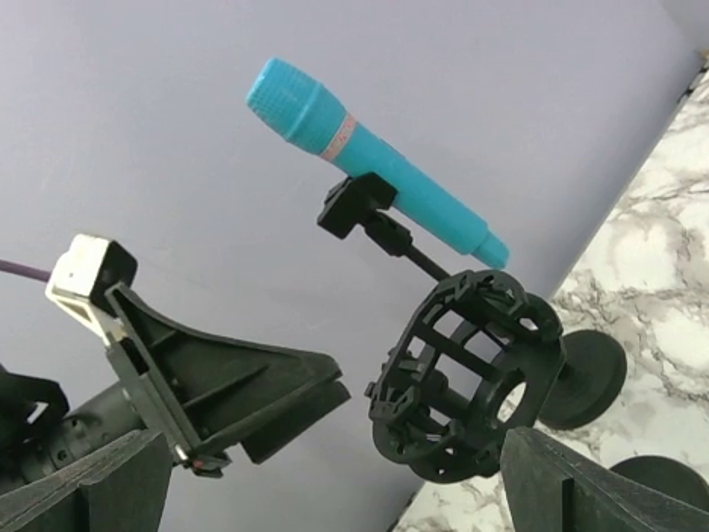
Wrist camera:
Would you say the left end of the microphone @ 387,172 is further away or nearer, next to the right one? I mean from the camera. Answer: nearer
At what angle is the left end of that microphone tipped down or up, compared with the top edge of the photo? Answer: up by 36°
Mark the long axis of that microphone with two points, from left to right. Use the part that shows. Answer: 257,78 and 508,260
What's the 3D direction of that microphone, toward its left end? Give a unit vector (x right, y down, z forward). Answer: x=-0.80, y=-0.50, z=-0.31
